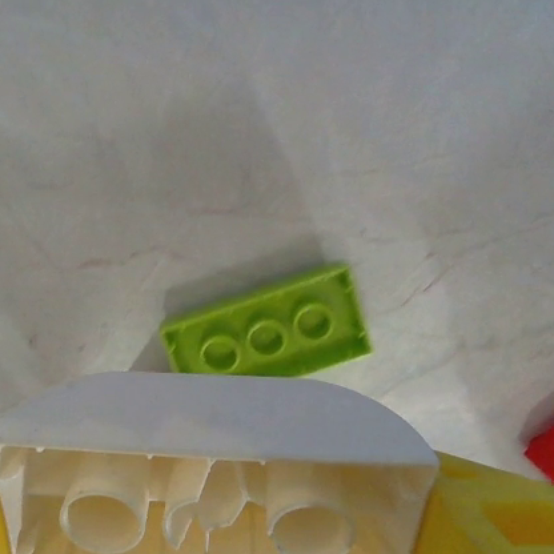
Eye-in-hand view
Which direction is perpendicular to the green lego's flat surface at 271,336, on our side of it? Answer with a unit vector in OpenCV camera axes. [0.17, 0.25, -0.95]
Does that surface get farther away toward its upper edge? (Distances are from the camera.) no
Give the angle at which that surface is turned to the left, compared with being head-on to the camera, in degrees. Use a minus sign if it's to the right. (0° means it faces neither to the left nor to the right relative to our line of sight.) -10
